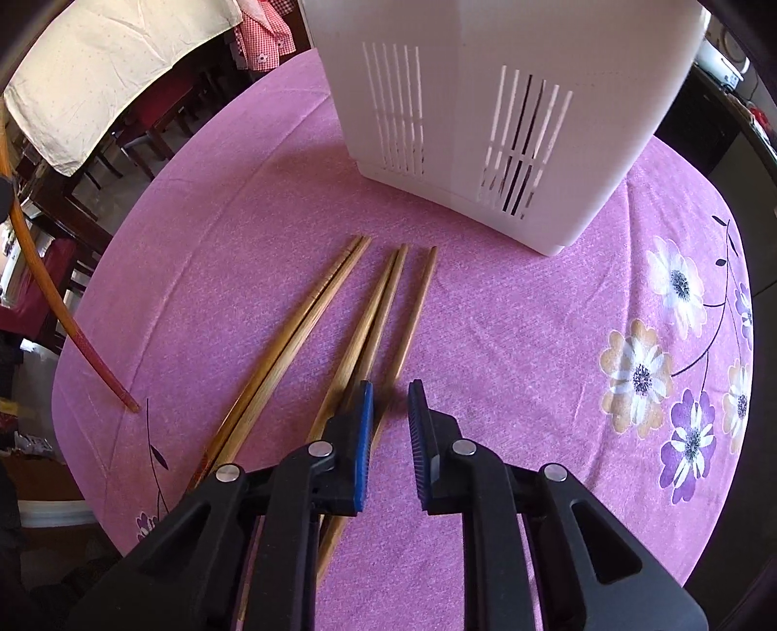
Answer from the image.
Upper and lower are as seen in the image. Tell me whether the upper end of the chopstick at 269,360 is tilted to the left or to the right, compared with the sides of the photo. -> right
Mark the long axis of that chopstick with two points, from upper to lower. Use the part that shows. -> 360,234 and 190,491
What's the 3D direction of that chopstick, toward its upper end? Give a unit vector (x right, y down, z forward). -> (0.55, -0.81, 0.22)
